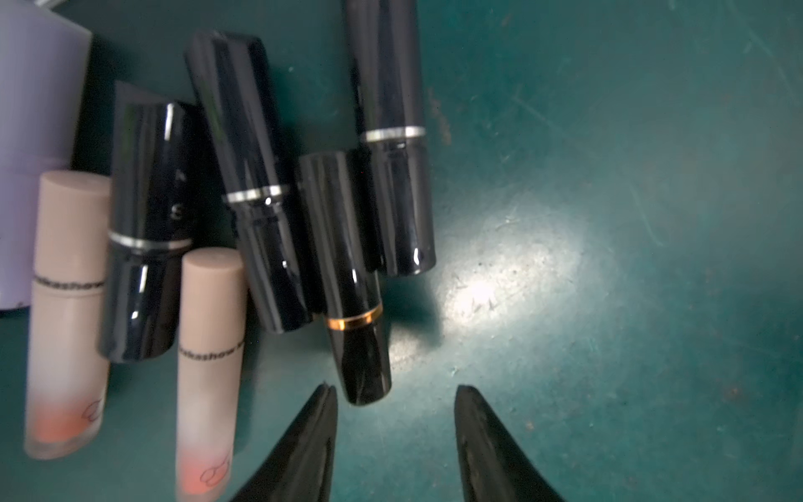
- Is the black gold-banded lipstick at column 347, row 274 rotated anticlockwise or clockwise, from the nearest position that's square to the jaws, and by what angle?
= 8 degrees anticlockwise
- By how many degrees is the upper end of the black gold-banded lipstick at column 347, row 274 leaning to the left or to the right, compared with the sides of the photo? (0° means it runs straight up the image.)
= 10 degrees left
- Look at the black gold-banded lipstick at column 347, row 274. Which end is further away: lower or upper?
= lower
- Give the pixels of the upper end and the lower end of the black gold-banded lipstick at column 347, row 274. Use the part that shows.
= column 325, row 152 and column 370, row 403
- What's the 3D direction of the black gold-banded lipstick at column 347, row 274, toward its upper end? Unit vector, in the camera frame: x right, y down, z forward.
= x=-0.14, y=-0.96, z=-0.24
